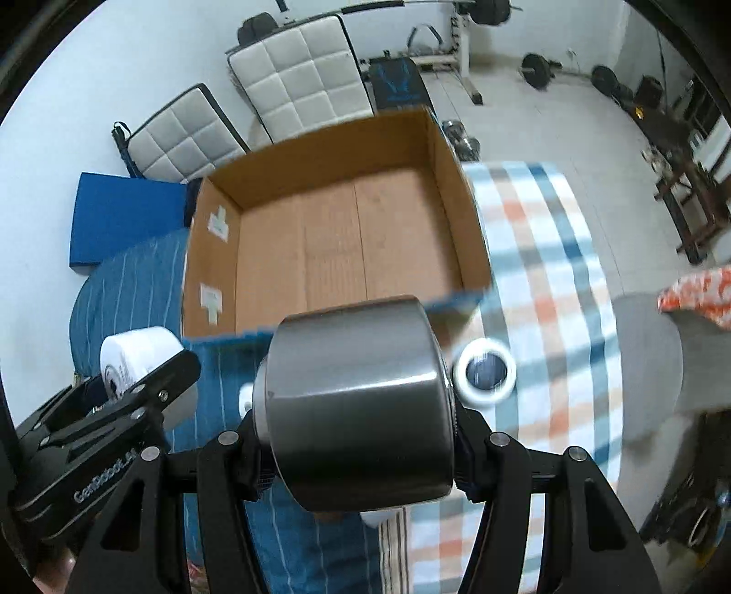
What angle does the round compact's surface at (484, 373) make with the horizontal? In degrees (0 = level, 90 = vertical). 2°.
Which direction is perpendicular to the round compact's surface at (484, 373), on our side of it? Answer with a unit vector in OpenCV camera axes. [-0.19, -0.30, -0.93]
